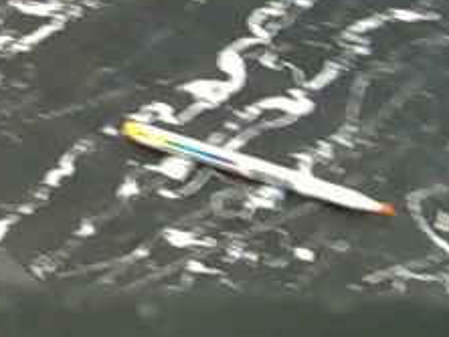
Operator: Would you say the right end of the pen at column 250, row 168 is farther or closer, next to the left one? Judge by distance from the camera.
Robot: closer
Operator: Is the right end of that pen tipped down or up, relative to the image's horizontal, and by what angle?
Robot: 17 degrees down
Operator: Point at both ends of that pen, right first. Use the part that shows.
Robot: column 393, row 212 and column 122, row 128
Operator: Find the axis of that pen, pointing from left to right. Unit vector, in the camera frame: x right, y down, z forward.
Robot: [0.93, 0.29, -0.24]
